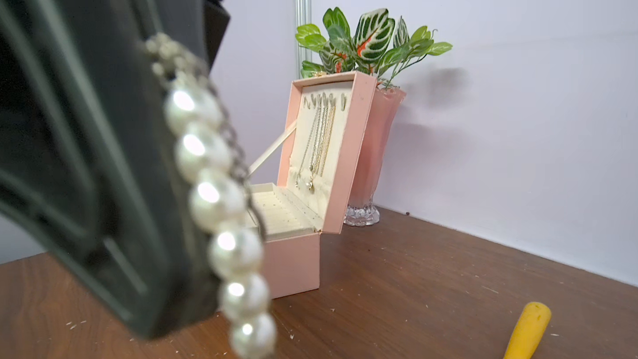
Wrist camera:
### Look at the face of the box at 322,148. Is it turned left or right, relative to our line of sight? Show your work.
Normal (right, down, forward): (-0.89, -0.18, -0.42)
Result: Left.

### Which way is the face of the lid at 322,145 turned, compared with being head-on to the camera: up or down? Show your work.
Normal (right, down, forward): (-0.89, -0.18, -0.41)
Result: Up.

